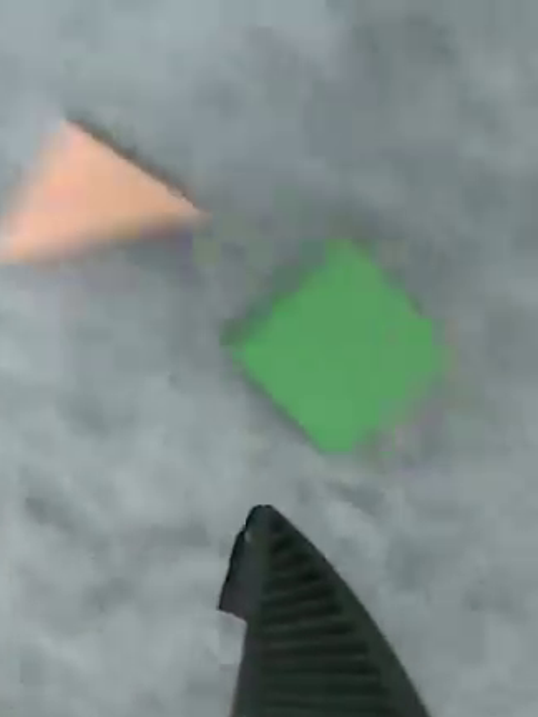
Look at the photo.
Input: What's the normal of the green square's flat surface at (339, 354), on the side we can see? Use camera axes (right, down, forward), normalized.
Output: [0.32, 0.12, -0.94]
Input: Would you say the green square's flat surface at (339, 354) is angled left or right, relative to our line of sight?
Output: Right.
